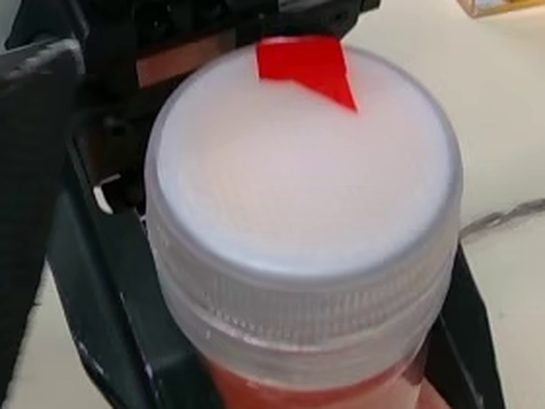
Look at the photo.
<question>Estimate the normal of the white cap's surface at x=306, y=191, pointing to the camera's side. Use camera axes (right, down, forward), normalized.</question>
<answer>x=0.01, y=-0.55, z=-0.83</answer>
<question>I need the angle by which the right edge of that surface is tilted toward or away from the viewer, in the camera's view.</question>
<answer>3° away.</answer>
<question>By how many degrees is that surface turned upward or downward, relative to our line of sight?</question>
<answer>34° up.</answer>
